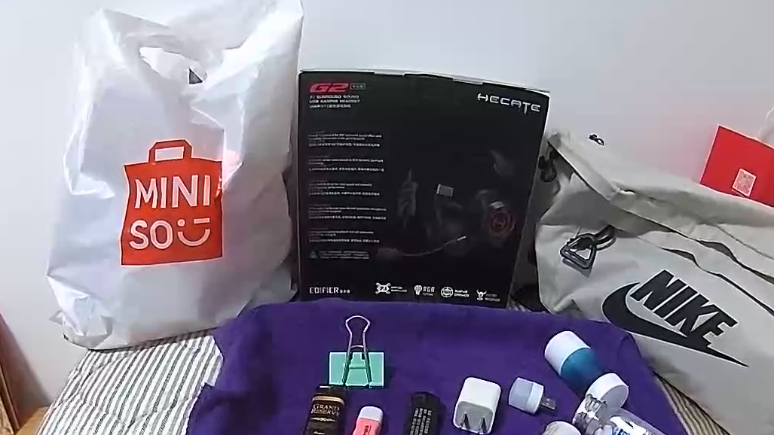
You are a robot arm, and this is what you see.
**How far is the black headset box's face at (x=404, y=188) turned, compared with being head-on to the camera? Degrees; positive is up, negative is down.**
-14

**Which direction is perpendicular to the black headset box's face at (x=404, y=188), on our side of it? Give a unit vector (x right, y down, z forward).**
[0.03, 0.30, -0.95]

